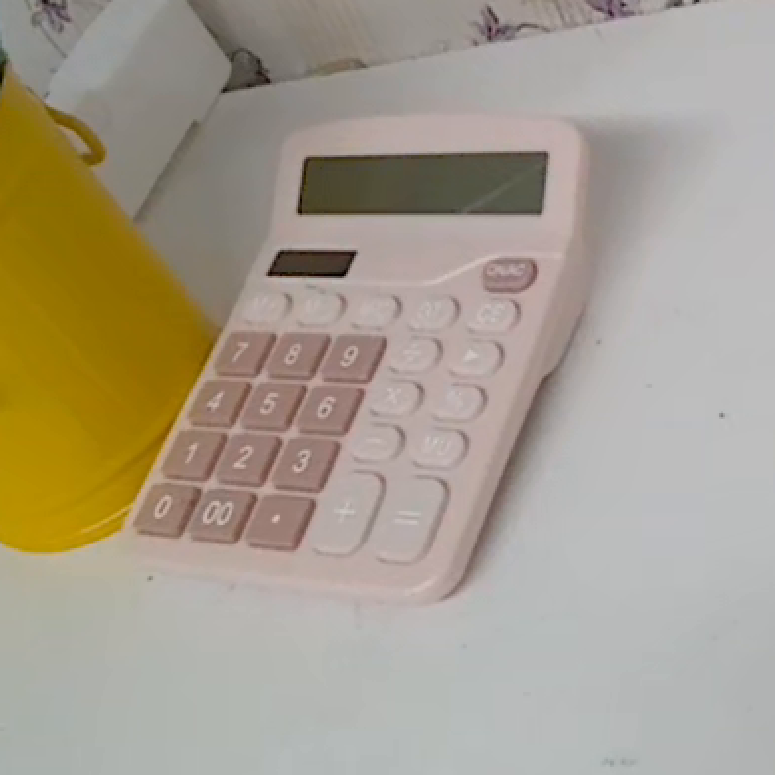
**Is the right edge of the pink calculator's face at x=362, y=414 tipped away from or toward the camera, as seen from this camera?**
toward

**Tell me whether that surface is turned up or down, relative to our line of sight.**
up

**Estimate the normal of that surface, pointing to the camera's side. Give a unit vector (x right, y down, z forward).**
[-0.50, -0.52, -0.69]

